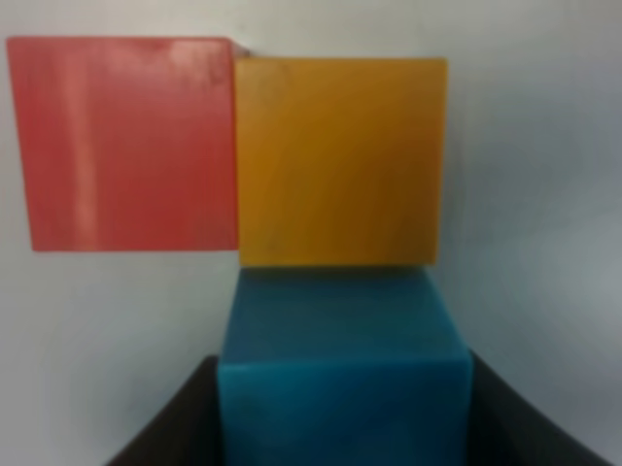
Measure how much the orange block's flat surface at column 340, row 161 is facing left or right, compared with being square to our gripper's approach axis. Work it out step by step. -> Normal (right, down, forward): (0.04, 0.24, -0.97)
Fingers: (-0.03, -0.38, 0.92)
Result: right by 1 degree
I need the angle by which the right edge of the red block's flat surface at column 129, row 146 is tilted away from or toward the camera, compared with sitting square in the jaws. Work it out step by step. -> Normal (right, down, forward): (0.07, 0.26, -0.96)
Line between the fingertips: (1.00, 0.01, 0.03)
Result: away from the camera by 2 degrees
